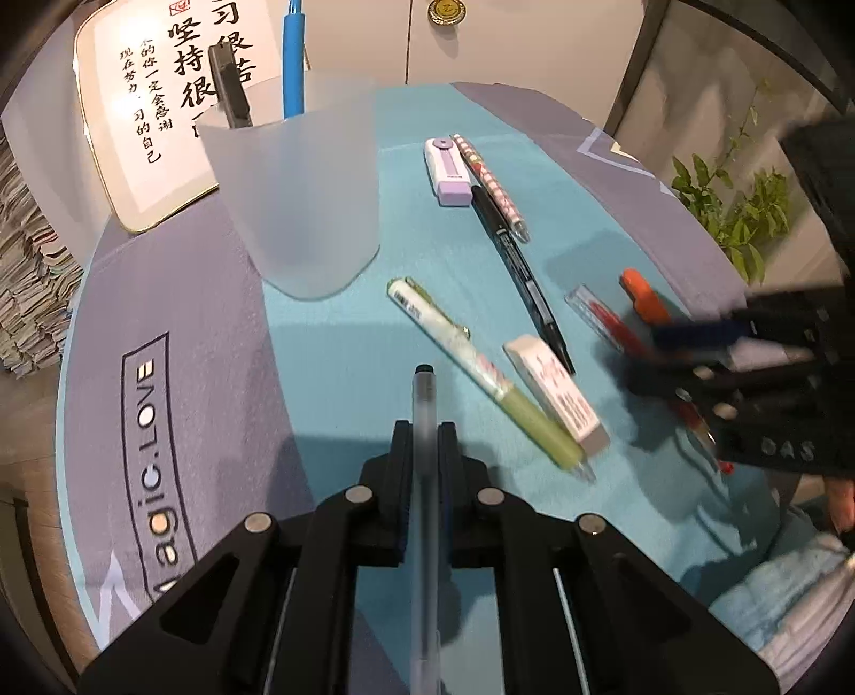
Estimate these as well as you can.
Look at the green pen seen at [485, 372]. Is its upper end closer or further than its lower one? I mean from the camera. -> Further
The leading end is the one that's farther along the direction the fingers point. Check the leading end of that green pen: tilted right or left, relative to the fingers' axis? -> Left
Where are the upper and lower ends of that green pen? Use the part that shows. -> [392, 279] and [576, 466]
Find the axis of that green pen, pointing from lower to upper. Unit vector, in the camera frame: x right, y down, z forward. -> [-0.65, -0.68, 0.33]
